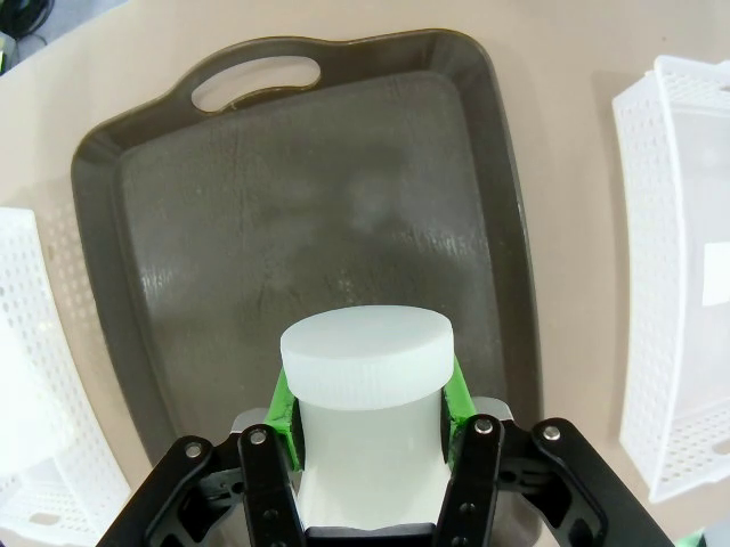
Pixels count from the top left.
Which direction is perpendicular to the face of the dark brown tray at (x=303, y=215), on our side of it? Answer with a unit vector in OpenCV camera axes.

(-0.03, 0.16, -0.99)

